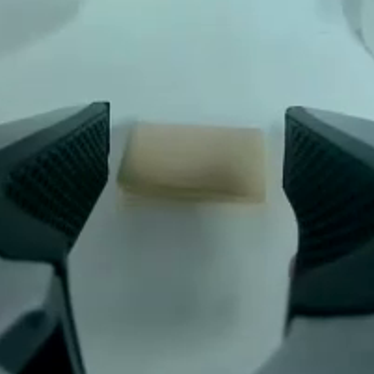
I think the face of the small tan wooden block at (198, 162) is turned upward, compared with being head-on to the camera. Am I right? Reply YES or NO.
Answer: YES
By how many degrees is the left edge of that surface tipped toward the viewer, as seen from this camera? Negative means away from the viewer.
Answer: -5
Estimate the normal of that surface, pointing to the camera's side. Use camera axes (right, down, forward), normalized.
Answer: x=-0.11, y=-0.24, z=-0.96
